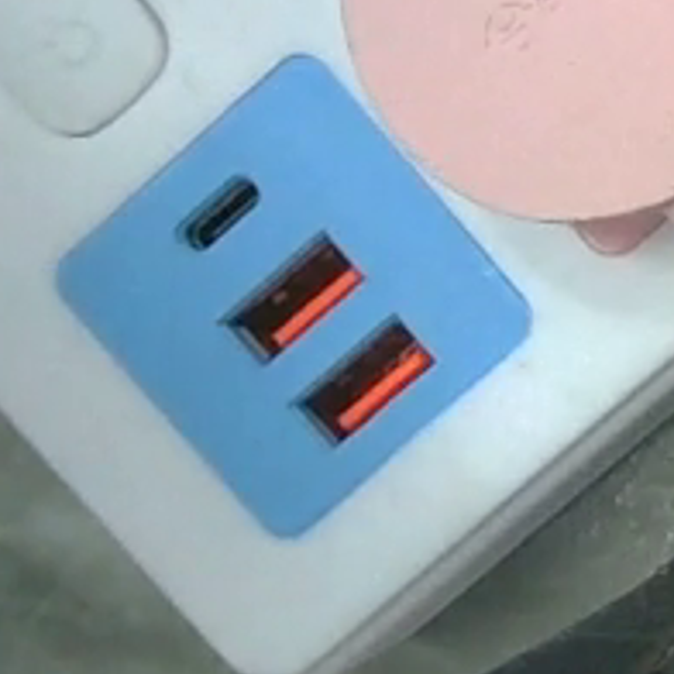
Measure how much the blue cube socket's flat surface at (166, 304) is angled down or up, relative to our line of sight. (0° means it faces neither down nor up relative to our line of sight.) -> 7 degrees down.
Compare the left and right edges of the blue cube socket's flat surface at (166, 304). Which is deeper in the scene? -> Left.
